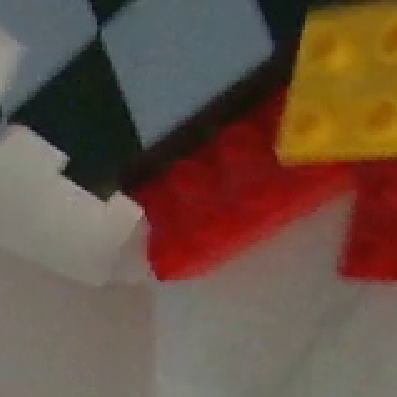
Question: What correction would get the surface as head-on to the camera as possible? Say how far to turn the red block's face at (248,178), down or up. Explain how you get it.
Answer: Normal (right, down, forward): [-0.49, 0.10, -0.87]
Result: turn it 6 degrees up

